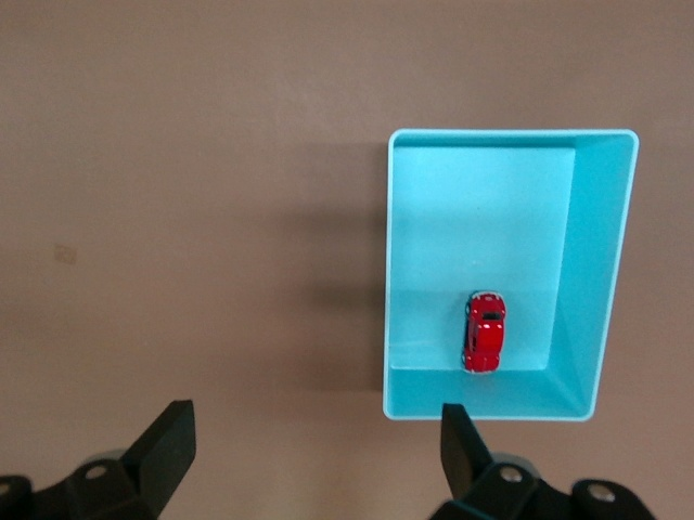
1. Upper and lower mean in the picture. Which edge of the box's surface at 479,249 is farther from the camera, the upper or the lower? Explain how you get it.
Normal (right, down, forward): x=-0.04, y=0.24, z=-0.97
Result: the lower edge
